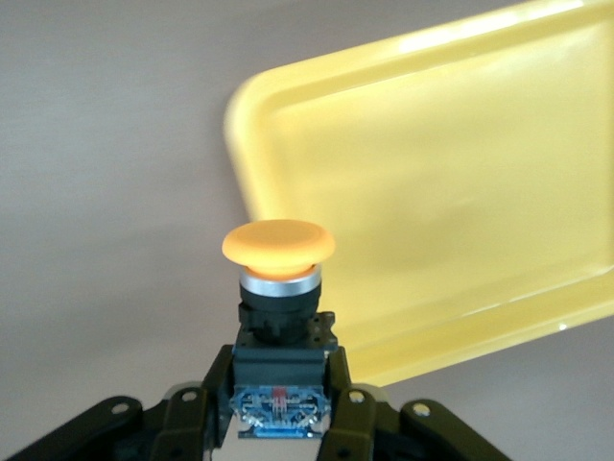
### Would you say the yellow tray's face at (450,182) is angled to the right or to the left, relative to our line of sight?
Right

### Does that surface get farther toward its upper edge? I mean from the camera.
No

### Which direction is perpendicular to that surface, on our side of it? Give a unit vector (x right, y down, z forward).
[0.12, 0.27, -0.96]

